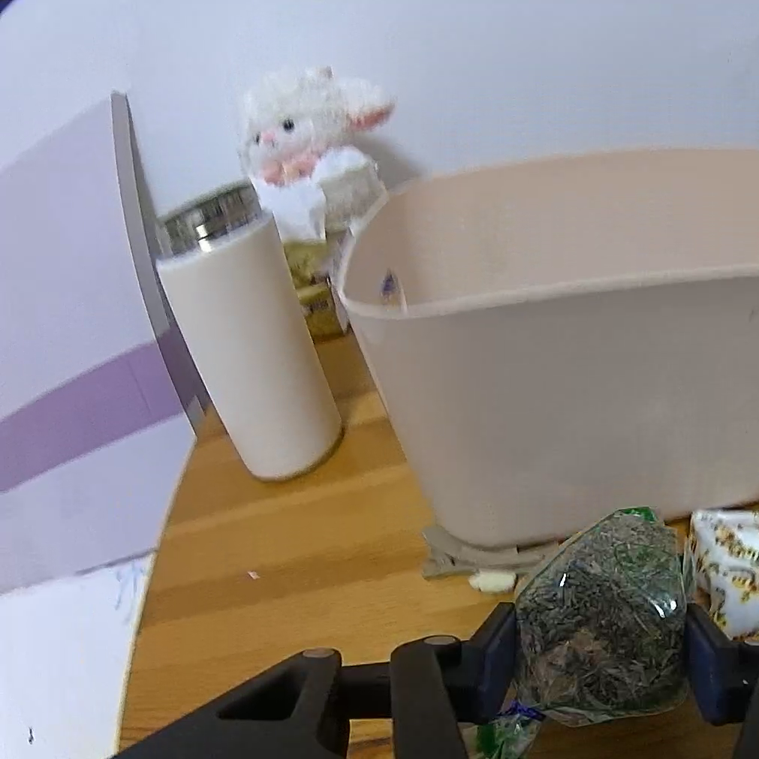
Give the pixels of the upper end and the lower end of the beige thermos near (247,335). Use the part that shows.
(205,195) and (303,472)

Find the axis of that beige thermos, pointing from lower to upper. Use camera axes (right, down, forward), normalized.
(-0.25, -0.83, -0.49)

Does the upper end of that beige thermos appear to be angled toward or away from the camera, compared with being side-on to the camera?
toward

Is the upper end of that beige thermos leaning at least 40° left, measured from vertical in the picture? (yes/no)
no

